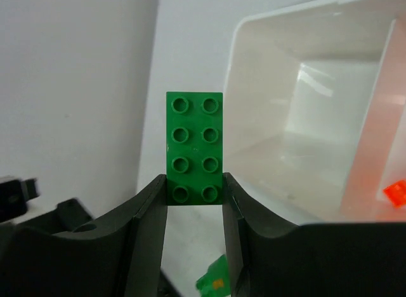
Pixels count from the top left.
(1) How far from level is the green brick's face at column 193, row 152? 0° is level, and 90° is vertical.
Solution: 57 deg
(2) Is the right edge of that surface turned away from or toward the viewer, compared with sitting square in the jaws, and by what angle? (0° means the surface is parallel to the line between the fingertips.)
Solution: 3 deg away
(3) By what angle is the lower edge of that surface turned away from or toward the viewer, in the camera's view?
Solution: 3 deg away
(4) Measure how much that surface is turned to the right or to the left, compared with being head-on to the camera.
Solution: 0 deg
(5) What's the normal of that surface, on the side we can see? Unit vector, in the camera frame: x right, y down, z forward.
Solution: [0.03, 0.03, -1.00]
